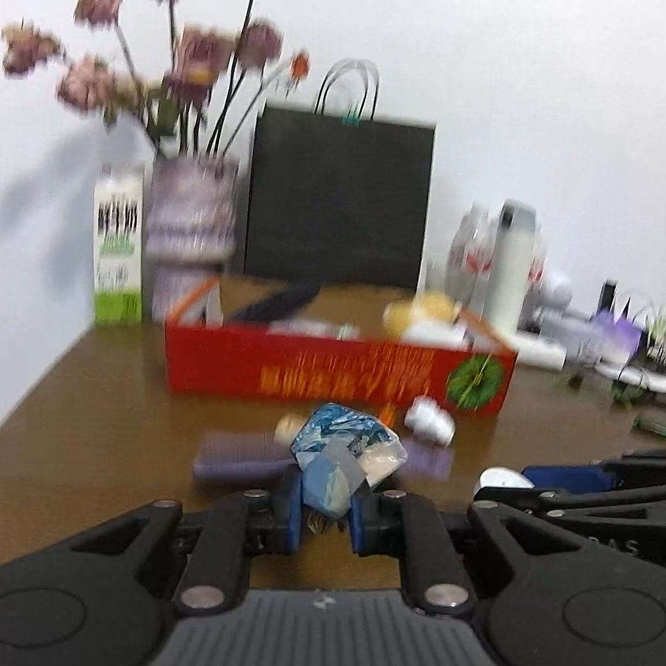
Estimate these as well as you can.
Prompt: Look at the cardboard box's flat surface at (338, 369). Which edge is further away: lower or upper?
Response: lower

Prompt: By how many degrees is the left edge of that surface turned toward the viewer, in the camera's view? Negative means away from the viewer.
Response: 4

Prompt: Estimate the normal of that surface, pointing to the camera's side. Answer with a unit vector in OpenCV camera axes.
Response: x=0.05, y=0.35, z=-0.94

